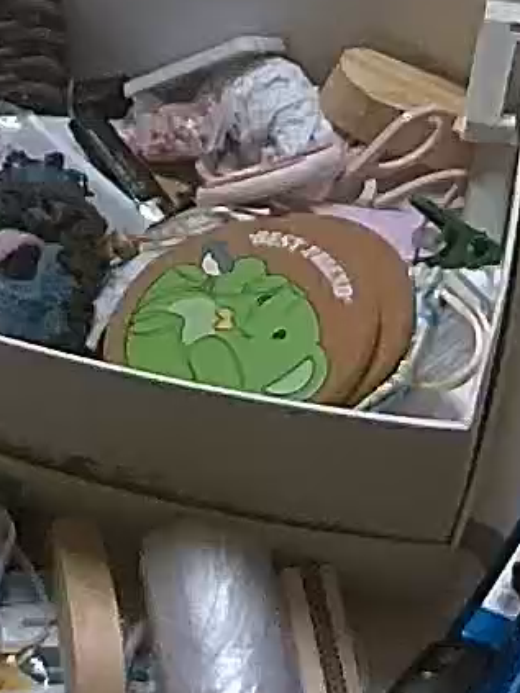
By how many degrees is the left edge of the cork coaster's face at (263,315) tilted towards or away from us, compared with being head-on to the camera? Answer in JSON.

{"direction": "away", "degrees": 17}

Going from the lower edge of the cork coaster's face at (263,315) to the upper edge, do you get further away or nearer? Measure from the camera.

Further away.

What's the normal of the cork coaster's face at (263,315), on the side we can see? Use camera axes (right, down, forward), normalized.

(-0.24, -0.53, -0.82)

